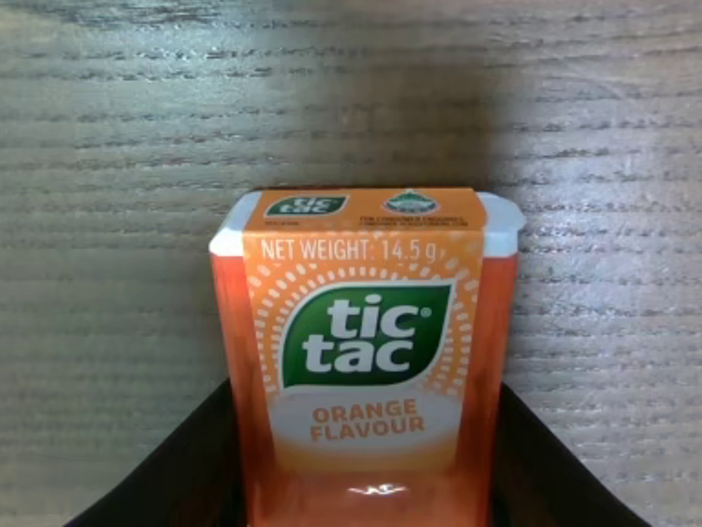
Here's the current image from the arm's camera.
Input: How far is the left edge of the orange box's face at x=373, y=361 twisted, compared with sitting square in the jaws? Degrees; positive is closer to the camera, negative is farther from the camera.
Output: 5
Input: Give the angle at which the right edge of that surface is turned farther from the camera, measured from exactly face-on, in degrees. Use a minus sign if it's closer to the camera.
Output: 3
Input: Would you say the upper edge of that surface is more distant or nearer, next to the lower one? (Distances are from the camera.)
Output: Nearer
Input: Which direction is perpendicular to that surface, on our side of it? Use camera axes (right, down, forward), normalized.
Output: [0.02, 0.32, -0.95]
